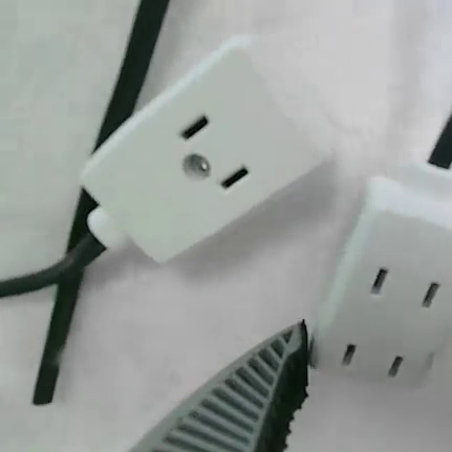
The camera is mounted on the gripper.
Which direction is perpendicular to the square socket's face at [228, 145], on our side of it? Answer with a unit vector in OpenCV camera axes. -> (-0.23, 0.42, -0.88)
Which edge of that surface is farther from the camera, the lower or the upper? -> The lower edge.
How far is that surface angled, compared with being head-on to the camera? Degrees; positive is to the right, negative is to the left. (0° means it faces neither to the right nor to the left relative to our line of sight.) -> -14
